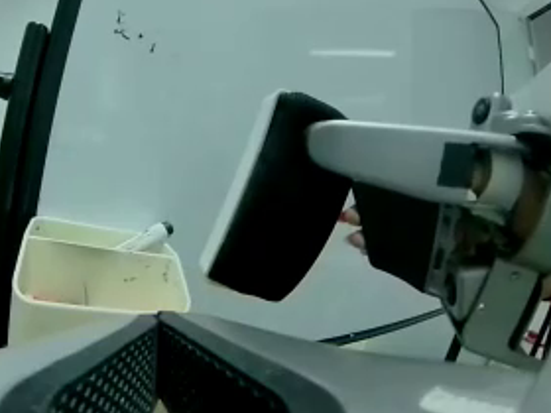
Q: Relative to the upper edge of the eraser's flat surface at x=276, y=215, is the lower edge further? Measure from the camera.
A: yes
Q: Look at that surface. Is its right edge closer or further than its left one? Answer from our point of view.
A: further
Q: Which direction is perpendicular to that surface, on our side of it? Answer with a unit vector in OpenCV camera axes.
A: (0.35, 0.23, -0.91)
